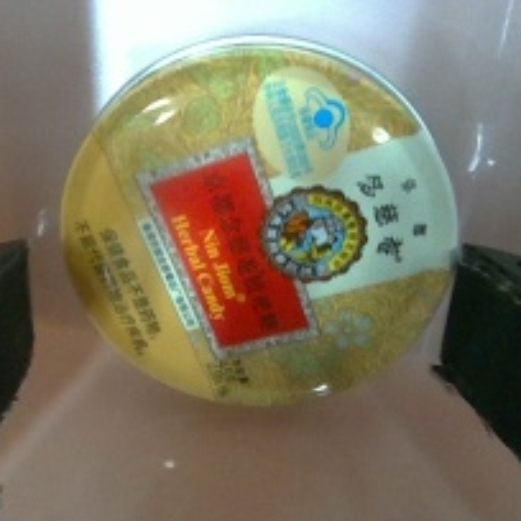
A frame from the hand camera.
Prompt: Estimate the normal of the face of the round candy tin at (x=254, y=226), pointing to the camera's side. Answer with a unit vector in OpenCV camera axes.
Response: (-0.01, 0.45, -0.89)

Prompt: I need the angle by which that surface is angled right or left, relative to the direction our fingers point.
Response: 8° left

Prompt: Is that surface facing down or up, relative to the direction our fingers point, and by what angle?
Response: 8° down

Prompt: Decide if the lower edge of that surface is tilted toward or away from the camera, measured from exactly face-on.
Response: away

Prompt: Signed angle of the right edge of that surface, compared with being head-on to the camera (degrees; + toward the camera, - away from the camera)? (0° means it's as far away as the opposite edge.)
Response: 1

